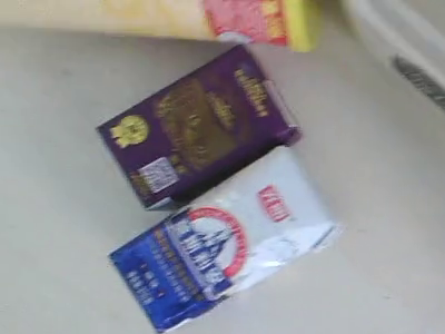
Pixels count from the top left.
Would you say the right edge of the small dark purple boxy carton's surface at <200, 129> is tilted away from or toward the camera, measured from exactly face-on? toward
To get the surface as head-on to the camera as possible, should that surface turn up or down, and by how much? turn it down by 8 deg
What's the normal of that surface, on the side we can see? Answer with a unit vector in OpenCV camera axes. x=-0.25, y=-0.08, z=-0.96
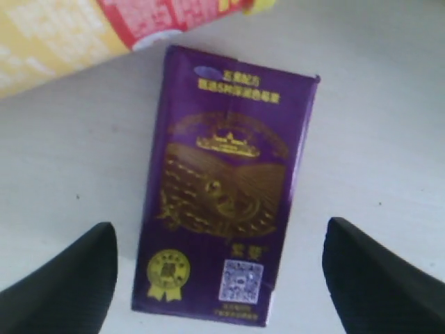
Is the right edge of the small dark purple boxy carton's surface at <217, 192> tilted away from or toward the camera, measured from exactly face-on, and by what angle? away by 4 deg
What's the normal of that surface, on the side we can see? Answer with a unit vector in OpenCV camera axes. x=0.08, y=0.20, z=-0.98
